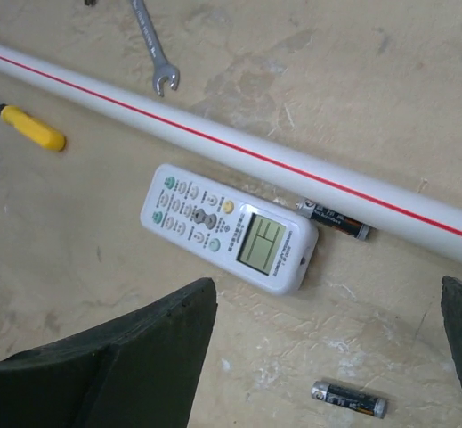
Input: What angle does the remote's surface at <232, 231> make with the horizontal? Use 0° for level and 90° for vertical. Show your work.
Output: Normal (right, down, forward): (-0.60, -0.14, -0.79)
Up: (-0.61, -0.14, -0.78)
Result: 0 degrees.
